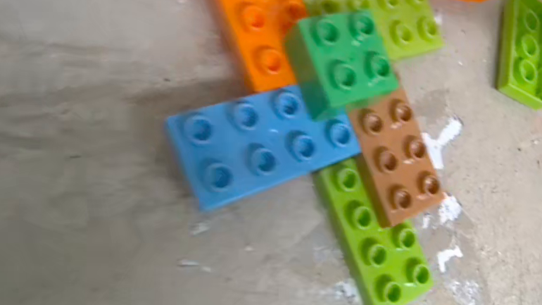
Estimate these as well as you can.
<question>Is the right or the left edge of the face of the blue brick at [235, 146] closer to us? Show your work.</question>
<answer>Normal (right, down, forward): [0.28, -0.25, -0.93]
Result: The left edge</answer>
